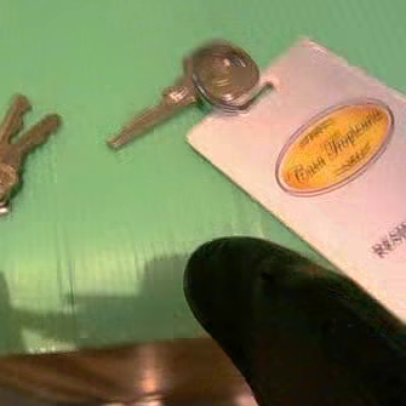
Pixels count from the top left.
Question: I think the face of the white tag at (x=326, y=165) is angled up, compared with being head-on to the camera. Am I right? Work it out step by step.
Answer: Normal (right, down, forward): (-0.01, -0.45, -0.89)
Result: Yes

